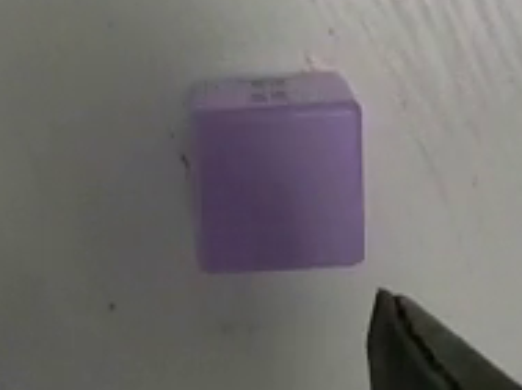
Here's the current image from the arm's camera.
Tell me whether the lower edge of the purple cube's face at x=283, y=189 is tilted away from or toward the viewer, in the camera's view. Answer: Away
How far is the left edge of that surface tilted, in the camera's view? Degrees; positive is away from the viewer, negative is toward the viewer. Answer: -6
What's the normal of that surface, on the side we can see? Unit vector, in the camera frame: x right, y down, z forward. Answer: [0.07, 0.27, -0.96]
